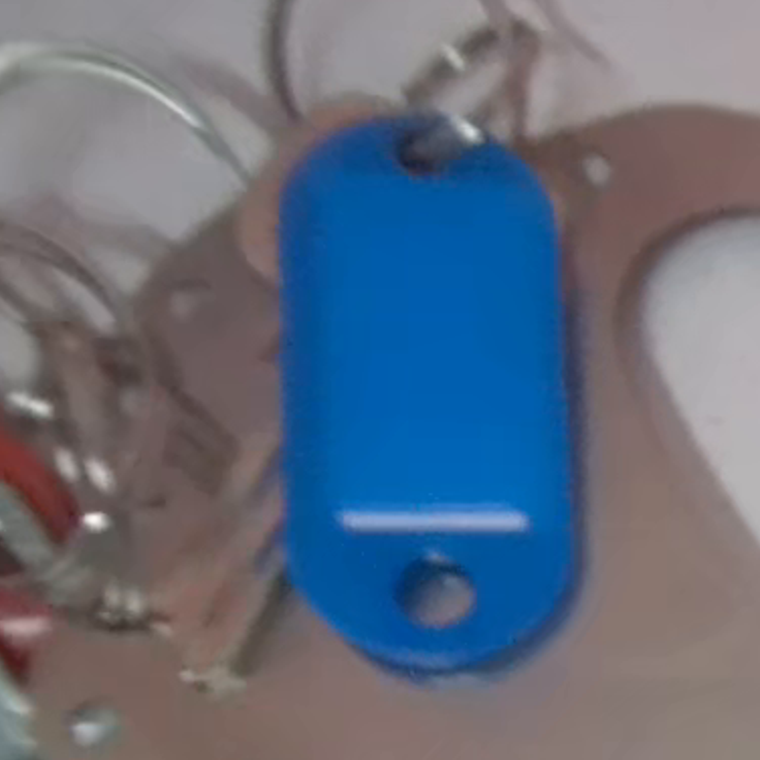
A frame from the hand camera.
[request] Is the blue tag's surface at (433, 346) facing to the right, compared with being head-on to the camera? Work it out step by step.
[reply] Normal (right, down, forward): x=-0.30, y=-0.50, z=-0.81
Result: no
